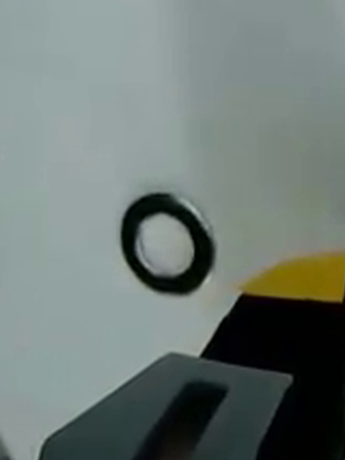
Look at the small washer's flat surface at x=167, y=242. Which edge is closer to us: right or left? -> right
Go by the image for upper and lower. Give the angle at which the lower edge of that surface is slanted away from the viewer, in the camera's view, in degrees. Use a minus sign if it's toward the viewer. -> 13
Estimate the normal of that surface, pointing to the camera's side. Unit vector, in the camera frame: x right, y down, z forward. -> [-0.42, 0.17, -0.89]
